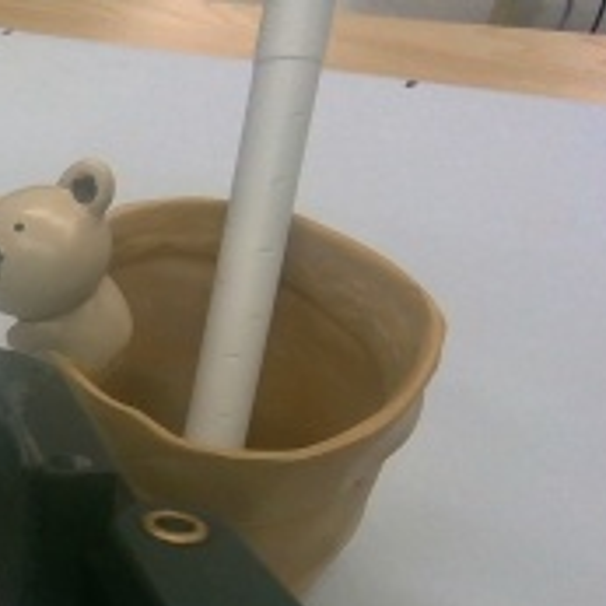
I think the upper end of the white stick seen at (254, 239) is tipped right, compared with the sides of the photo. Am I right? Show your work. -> Ends: upper (300, 0); lower (213, 445)
Result: Yes.
